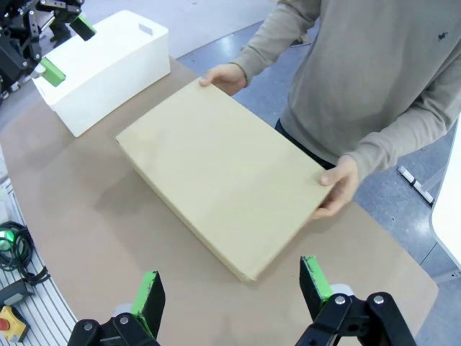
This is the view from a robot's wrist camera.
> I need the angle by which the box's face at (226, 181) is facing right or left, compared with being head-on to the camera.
0°
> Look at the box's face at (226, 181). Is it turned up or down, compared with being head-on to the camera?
Up
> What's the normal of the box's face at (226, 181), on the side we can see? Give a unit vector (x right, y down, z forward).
x=0.02, y=-0.46, z=-0.89
